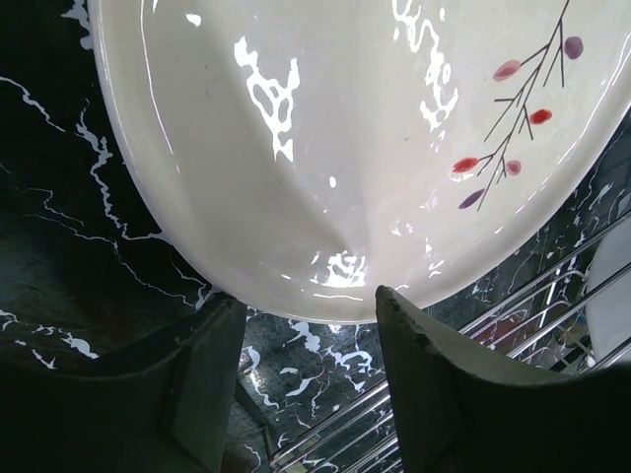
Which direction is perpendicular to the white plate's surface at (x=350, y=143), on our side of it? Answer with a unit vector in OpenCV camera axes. x=0.45, y=0.51, z=-0.73
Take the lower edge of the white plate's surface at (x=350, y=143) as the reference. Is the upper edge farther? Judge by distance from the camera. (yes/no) no
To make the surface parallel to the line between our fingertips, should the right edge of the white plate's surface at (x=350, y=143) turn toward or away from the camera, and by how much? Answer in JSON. {"turn": "toward", "degrees": 27}
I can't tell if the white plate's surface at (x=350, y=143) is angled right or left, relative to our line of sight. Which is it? right
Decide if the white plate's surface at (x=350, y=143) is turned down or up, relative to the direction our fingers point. up
